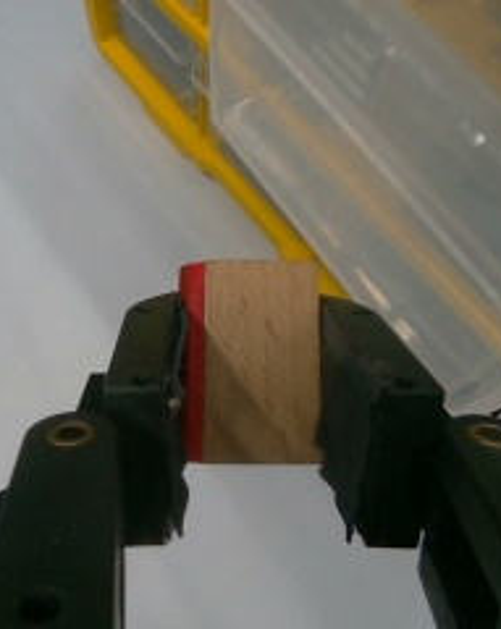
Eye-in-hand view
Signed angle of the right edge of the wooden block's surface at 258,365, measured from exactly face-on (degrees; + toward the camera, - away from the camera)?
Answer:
-4
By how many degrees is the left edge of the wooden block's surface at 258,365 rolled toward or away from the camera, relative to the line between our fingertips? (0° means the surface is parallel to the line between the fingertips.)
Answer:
4 degrees away from the camera.
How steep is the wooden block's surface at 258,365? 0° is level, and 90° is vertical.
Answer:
12 degrees.
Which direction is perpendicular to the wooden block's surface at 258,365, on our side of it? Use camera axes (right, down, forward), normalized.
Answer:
x=0.05, y=-0.17, z=-0.98
